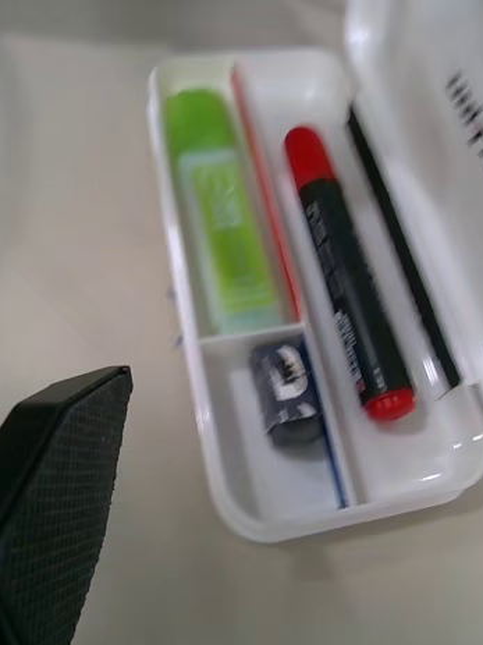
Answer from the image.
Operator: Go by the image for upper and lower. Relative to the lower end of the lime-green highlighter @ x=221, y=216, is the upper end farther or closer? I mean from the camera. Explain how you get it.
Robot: Ends: upper x=187, y=90; lower x=252, y=332
Axis, lower to upper (right, down, forward): x=-0.24, y=-0.89, z=0.38
Result: Farther.
